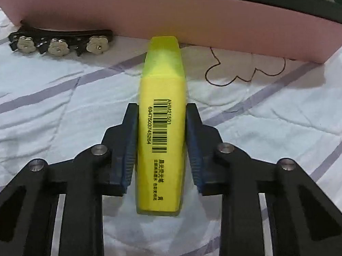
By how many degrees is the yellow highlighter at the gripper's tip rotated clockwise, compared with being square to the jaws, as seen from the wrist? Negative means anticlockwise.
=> 1
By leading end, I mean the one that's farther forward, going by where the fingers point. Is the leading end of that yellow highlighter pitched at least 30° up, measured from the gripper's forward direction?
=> yes
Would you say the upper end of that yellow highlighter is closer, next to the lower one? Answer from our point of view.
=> no
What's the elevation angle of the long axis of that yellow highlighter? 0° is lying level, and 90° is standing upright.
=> 6°
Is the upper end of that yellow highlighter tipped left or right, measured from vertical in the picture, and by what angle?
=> 1° right
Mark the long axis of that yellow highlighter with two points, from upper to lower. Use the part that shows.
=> (163, 36) and (159, 214)
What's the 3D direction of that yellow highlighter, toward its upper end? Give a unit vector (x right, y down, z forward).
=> (0.01, -0.99, 0.13)
